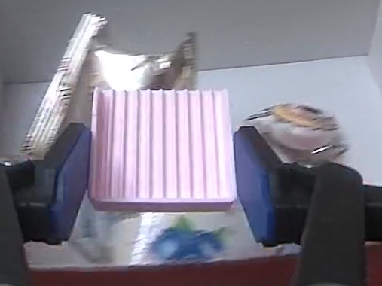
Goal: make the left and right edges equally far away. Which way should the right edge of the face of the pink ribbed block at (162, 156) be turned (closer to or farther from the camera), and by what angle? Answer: Turn it 3 deg closer to the camera
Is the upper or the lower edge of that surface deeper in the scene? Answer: Upper
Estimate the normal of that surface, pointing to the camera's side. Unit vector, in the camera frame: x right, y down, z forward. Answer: [0.08, -0.42, -0.90]
